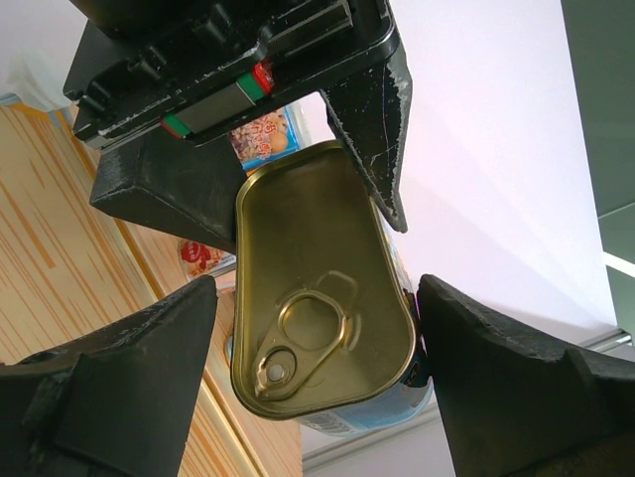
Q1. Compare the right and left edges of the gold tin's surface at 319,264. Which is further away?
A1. the left edge

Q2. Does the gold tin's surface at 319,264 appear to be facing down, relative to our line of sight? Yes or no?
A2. no

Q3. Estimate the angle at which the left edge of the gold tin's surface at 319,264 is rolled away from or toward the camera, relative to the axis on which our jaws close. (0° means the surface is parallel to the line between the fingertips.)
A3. away from the camera by 21 deg

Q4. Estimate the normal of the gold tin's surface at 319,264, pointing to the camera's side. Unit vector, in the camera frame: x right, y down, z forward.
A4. (-0.36, -0.53, -0.77)

